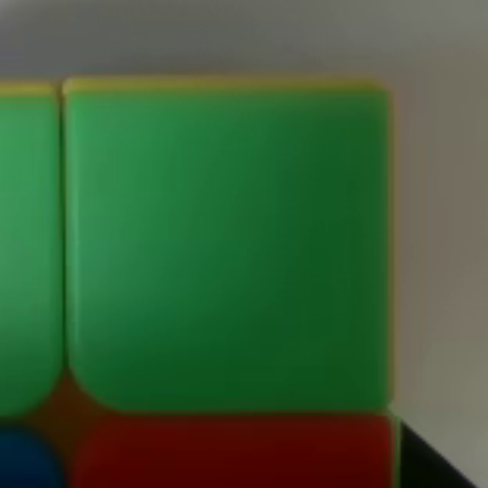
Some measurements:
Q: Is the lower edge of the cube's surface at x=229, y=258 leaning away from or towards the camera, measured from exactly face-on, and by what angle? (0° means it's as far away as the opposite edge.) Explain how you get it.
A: Normal (right, down, forward): [0.17, 0.07, -0.98]
Result: 5° away from the camera
